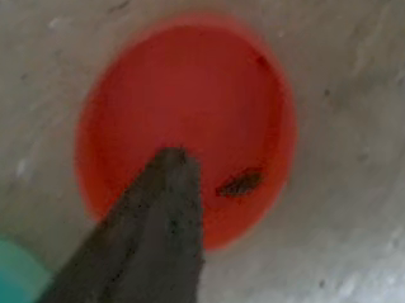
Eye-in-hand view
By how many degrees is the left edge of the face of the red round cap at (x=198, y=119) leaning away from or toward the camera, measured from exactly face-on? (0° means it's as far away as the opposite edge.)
0 deg.

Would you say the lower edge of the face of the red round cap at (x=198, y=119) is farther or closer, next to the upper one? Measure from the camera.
Farther.

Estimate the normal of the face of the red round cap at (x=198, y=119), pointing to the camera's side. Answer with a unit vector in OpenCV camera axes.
[0.01, 0.34, -0.94]

